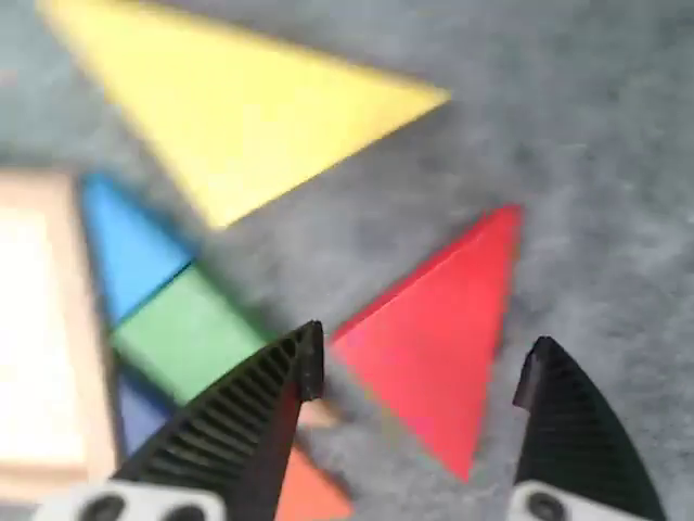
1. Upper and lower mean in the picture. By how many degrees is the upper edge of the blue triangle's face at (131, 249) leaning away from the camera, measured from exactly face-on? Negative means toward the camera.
-25
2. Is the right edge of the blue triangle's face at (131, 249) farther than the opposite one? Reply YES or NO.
NO
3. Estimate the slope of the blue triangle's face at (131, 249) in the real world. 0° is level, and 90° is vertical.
3 degrees
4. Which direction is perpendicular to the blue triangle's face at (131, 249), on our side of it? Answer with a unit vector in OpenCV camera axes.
(-0.09, 0.40, -0.91)
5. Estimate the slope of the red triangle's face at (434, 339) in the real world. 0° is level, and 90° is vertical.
0 degrees
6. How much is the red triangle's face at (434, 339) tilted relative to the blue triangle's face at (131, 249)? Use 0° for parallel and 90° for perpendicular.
3 degrees
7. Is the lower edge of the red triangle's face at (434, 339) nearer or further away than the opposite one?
Further away
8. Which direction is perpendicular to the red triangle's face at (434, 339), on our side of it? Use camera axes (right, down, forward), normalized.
(-0.04, 0.38, -0.92)
